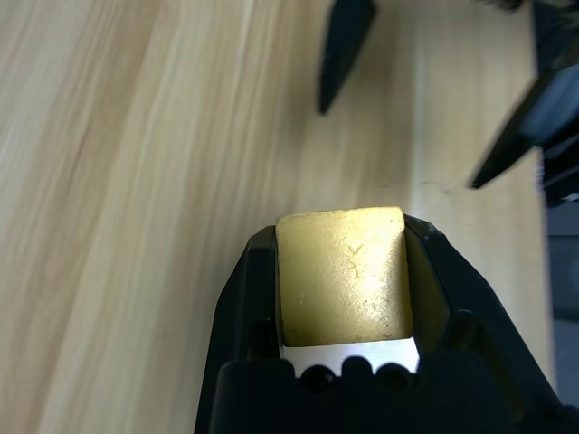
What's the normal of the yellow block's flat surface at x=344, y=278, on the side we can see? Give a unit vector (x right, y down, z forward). x=-0.10, y=-0.15, z=-0.98
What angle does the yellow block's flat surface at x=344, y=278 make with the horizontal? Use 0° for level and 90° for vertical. 8°
